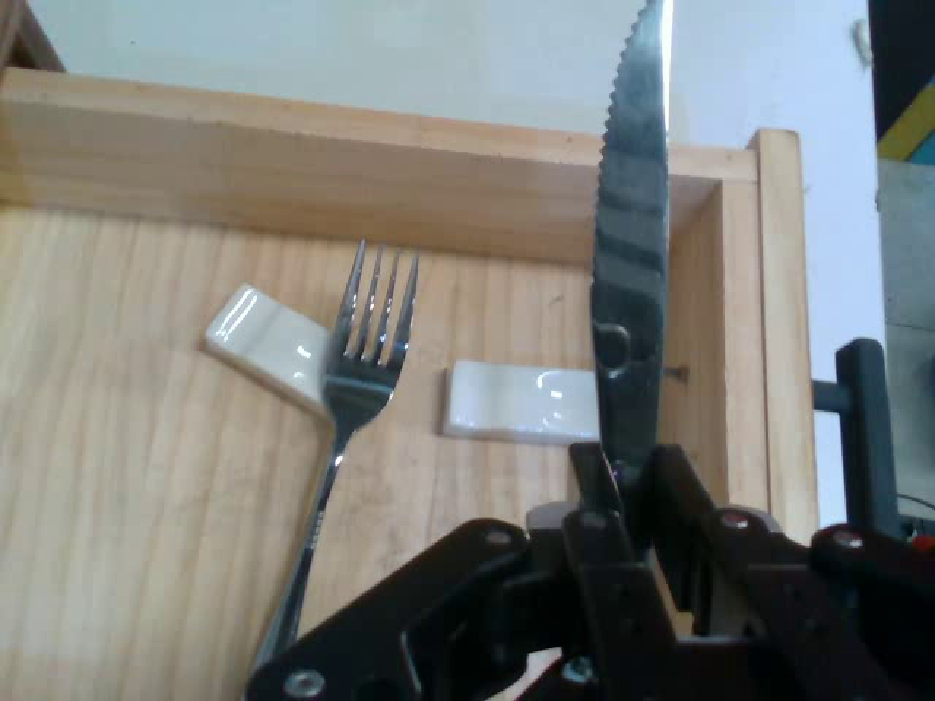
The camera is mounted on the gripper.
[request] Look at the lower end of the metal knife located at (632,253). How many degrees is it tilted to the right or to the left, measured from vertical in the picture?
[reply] To the left by 1 deg.
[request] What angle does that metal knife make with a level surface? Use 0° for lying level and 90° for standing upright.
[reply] 35 deg.
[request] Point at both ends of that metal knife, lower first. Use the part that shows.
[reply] (629,488) and (637,1)
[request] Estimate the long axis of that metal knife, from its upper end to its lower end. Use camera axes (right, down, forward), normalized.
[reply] x=0.03, y=0.97, z=0.23
